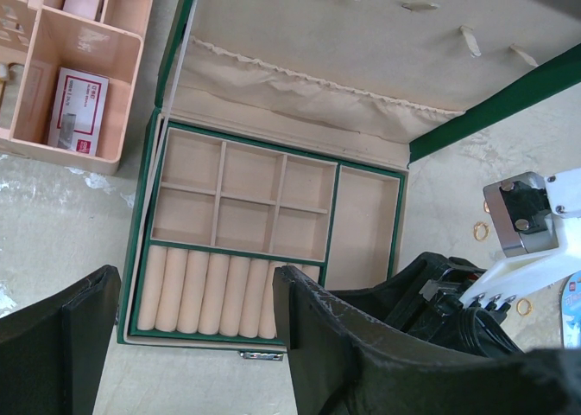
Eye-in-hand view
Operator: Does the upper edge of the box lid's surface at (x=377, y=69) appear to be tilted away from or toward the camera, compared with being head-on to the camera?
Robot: Toward
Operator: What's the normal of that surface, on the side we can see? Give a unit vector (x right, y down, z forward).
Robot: (0.01, 0.95, -0.33)
